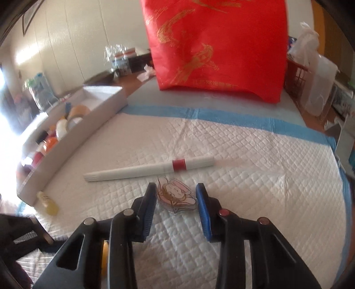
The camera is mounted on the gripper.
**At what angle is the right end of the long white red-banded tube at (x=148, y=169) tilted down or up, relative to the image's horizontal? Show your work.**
Ends: right (x=214, y=158); left (x=83, y=178)
Result: Up by 8°

